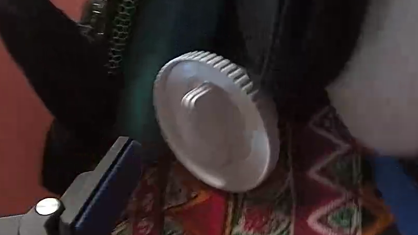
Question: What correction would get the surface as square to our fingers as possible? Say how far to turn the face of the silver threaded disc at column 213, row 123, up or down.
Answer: turn it 4 degrees up

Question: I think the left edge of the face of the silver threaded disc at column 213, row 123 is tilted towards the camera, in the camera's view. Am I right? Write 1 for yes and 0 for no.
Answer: 0

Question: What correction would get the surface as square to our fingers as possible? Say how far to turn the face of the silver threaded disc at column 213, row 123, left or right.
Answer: turn it 28 degrees right

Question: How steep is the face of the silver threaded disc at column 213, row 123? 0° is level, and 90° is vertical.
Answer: 41 degrees

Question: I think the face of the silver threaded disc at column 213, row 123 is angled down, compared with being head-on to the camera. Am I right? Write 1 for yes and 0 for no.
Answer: 1

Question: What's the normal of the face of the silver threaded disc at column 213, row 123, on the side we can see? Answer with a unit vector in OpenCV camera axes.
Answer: (-0.57, 0.44, -0.69)

